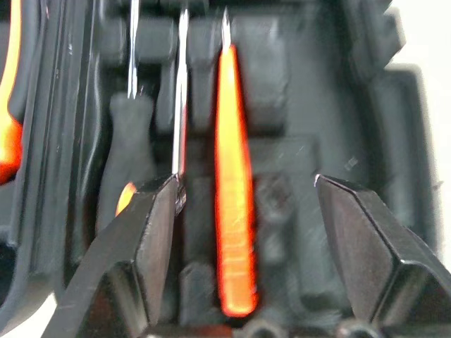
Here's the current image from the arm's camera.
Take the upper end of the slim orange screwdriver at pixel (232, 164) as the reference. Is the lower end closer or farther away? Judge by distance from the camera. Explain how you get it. Ends: lower (237, 316); upper (226, 9)
Axis, upper to lower (right, down, forward): [0.03, 0.97, -0.25]
Result: closer
